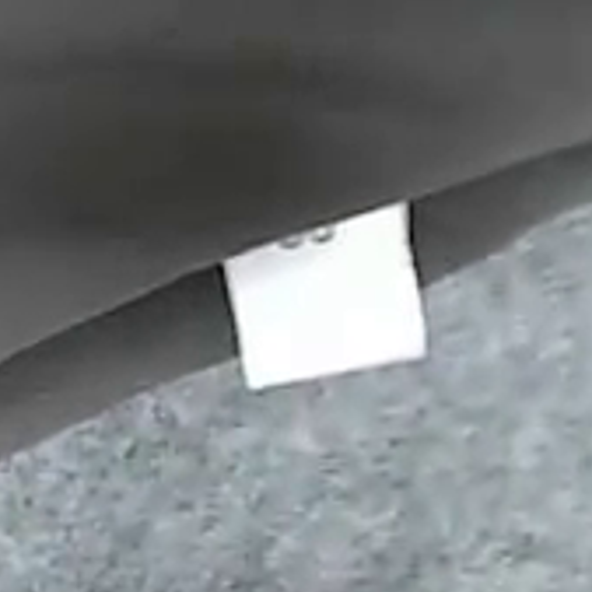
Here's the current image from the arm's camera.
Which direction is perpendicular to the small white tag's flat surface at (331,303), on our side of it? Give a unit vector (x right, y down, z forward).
x=0.40, y=0.47, z=-0.79
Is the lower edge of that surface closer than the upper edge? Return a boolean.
False
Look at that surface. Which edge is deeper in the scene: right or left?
Right.
